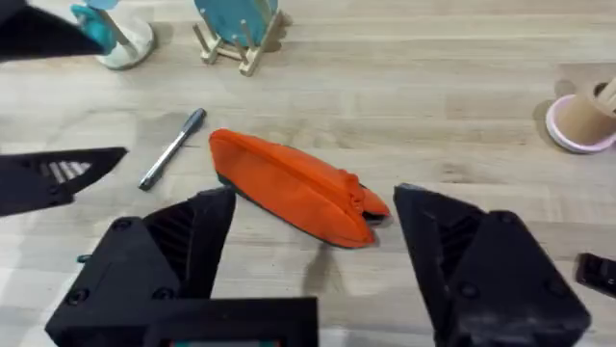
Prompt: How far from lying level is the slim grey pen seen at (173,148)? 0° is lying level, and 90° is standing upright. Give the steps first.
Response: Ends: upper (203,110); lower (141,189)
Axis, lower to upper (right, down, forward): (0.54, -0.81, 0.22)
Up: (-0.11, -0.33, -0.94)
Result: 1°

